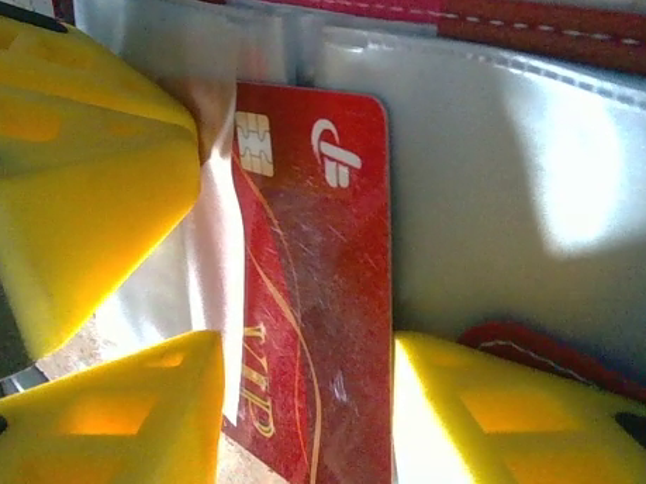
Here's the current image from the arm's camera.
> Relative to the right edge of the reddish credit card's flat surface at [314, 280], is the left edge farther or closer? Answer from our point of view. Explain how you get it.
Normal (right, down, forward): x=-0.60, y=0.39, z=-0.70
Result: farther
